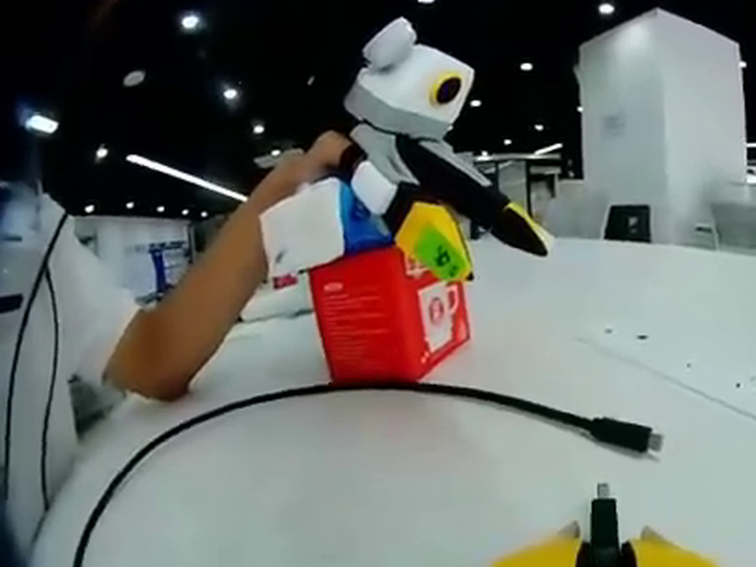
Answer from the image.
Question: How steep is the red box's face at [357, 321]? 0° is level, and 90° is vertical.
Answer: 90 degrees

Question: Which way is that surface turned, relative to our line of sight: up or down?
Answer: Down

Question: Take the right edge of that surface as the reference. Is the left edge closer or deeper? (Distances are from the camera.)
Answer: Deeper

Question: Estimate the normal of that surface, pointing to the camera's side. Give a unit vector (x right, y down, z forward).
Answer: [-0.56, 0.20, -0.81]

